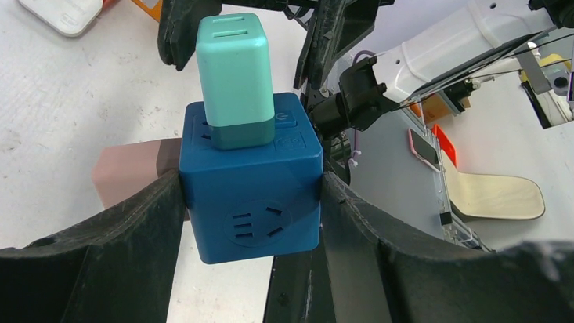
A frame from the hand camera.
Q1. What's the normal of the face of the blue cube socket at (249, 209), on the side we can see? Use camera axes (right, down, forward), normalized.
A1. x=0.17, y=0.53, z=-0.83

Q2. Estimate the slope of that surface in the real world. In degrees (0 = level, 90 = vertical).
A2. 63 degrees

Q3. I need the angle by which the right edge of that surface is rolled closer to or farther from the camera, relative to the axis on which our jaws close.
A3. farther from the camera by 7 degrees

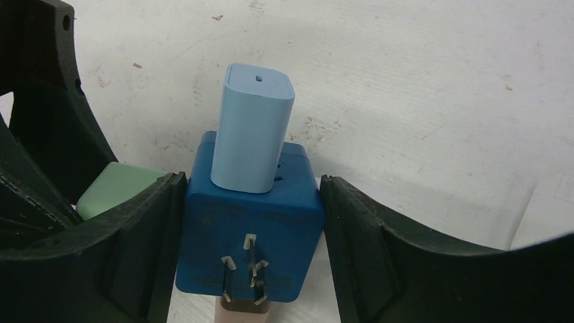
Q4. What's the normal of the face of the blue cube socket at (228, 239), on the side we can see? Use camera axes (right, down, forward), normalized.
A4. x=0.09, y=0.44, z=-0.89

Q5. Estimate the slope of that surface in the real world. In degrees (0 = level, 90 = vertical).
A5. 47 degrees

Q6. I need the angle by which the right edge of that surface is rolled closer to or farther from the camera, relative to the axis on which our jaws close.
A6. farther from the camera by 1 degree

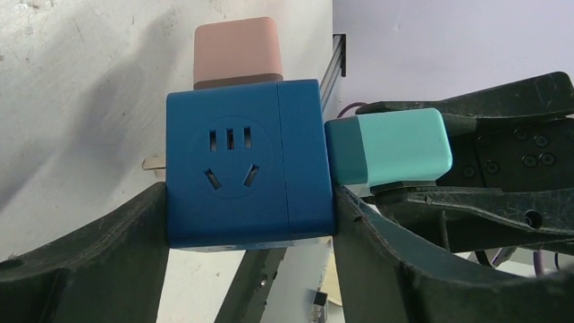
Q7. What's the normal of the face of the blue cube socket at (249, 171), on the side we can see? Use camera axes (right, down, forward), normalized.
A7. x=0.01, y=-0.29, z=-0.96

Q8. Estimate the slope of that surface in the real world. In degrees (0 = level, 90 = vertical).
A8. 77 degrees

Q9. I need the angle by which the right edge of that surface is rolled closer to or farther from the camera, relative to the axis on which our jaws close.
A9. closer to the camera by 2 degrees

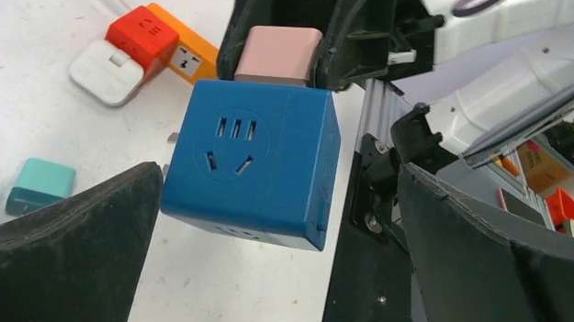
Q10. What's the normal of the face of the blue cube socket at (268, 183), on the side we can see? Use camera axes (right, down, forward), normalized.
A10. x=-0.19, y=-0.32, z=-0.93

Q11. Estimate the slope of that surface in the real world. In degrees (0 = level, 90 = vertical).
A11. 47 degrees

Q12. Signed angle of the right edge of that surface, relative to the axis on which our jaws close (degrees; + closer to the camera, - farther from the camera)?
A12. 10

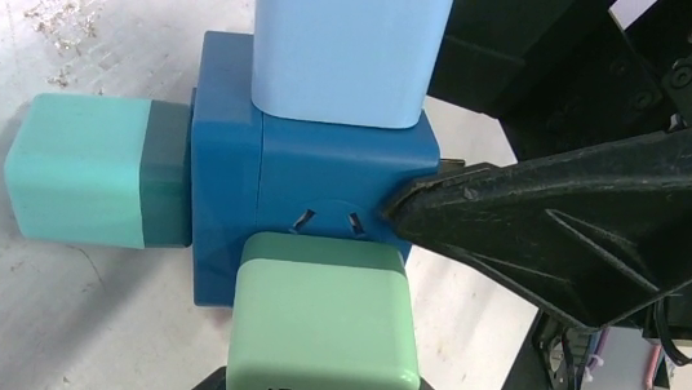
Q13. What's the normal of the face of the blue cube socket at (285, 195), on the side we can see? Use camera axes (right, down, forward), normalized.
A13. x=0.06, y=0.54, z=-0.84

